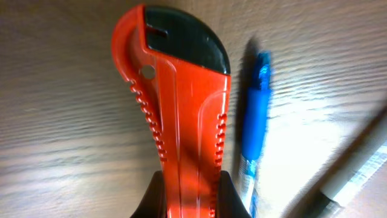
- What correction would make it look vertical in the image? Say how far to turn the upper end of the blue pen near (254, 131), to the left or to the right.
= Turn it left by 8°
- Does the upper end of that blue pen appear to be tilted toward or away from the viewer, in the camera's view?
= Toward
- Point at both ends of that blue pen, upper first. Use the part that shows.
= (265, 51) and (242, 214)
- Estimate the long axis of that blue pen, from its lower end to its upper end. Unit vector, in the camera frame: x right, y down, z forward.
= x=-0.02, y=-0.89, z=-0.46
